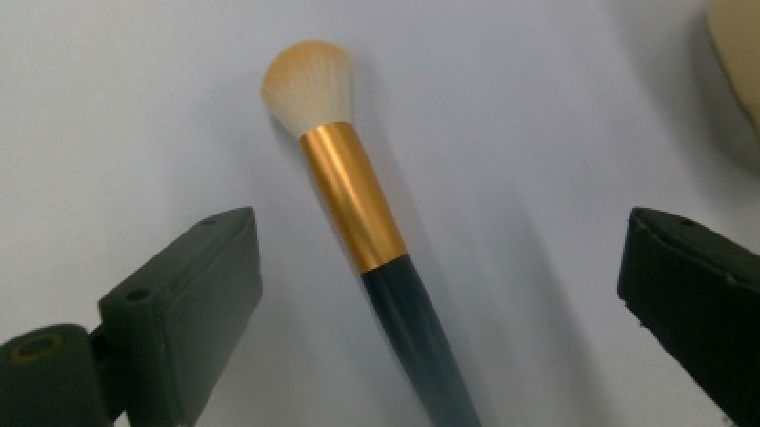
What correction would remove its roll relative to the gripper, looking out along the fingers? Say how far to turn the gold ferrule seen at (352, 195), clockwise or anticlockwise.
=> turn it 27° clockwise
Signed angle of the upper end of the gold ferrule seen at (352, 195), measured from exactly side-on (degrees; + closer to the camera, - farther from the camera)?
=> -6
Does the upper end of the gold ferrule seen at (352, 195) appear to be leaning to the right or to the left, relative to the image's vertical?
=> left
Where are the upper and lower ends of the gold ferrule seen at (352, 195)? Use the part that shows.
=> (321, 126) and (383, 263)
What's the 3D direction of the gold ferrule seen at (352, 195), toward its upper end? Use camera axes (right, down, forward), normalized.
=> (-0.42, -0.91, 0.04)
